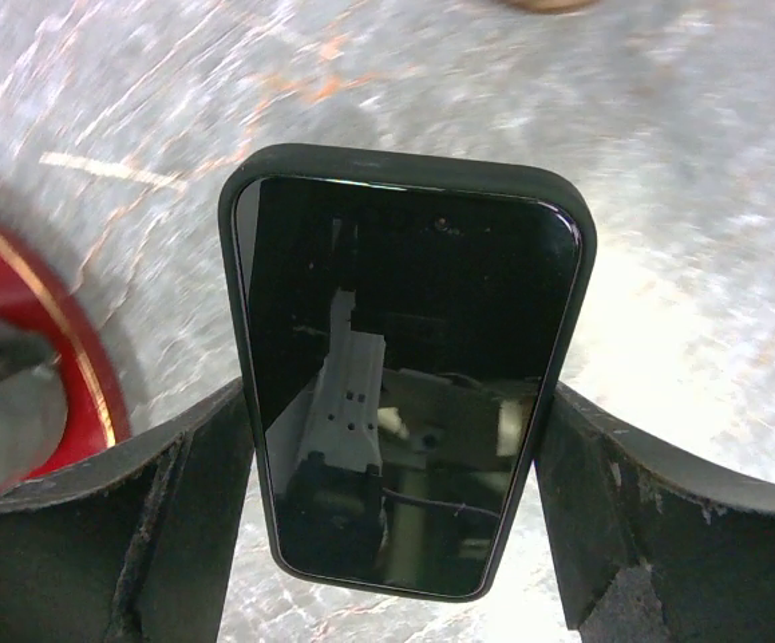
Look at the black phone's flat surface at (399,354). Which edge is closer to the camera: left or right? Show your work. Normal (right, down, forward): x=-0.15, y=0.52, z=-0.84
Result: right
